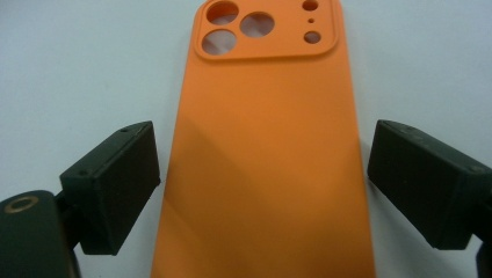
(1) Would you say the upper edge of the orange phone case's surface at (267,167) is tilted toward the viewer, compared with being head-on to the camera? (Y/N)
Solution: N
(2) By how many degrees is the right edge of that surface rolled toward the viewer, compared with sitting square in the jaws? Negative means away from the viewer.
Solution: 6
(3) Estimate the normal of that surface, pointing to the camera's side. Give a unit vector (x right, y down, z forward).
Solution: x=-0.10, y=-0.35, z=-0.93
